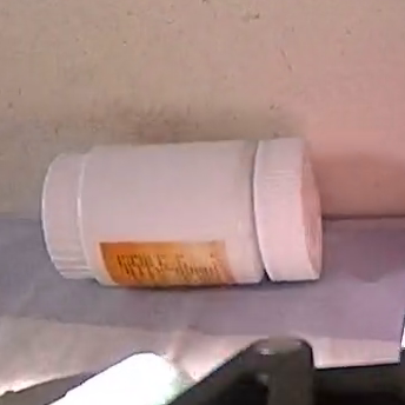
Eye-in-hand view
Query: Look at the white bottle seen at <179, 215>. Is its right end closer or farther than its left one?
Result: Closer
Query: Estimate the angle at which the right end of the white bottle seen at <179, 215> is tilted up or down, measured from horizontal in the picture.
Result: 0°
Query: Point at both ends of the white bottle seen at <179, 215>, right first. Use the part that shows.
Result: <320, 214> and <42, 215>
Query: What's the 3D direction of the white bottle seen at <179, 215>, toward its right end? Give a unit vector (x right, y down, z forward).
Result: (0.97, -0.03, -0.25)
